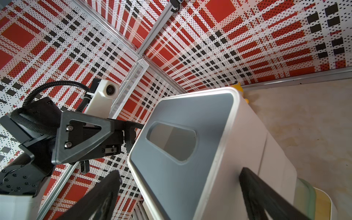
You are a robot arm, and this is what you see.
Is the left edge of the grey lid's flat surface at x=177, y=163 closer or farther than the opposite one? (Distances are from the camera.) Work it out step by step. Normal (right, down, forward): x=-0.71, y=-0.53, z=-0.46
Result: farther
